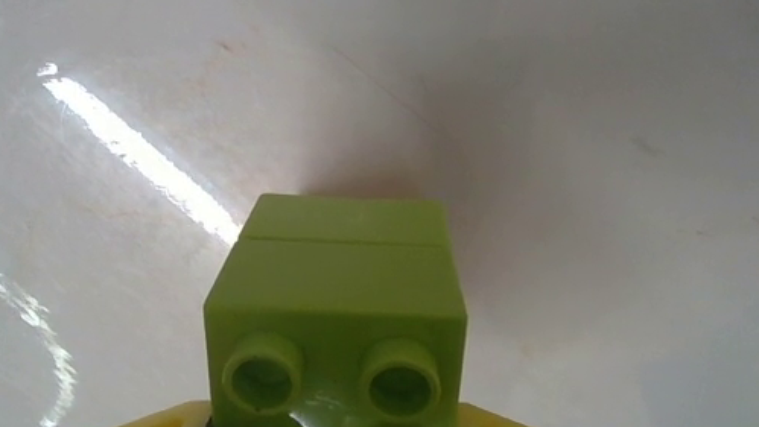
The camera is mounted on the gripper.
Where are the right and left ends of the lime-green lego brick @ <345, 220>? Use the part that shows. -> <450, 226> and <242, 214>
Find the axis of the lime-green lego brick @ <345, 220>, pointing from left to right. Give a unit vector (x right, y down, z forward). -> x=1.00, y=0.05, z=0.00
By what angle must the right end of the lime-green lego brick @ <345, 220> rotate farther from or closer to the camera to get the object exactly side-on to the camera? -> Turn it 3 degrees farther from the camera
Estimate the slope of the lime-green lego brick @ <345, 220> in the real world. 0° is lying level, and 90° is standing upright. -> 3 degrees
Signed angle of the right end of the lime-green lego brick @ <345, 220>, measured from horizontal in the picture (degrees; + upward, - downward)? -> -3
